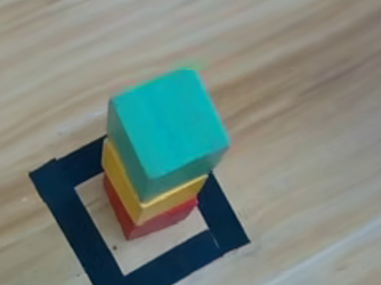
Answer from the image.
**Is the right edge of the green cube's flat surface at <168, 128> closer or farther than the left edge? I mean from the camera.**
Farther

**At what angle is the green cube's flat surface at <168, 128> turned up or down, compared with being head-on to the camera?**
Up by 20 deg

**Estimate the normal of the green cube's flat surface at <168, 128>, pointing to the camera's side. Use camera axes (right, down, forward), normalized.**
x=0.17, y=-0.33, z=-0.93

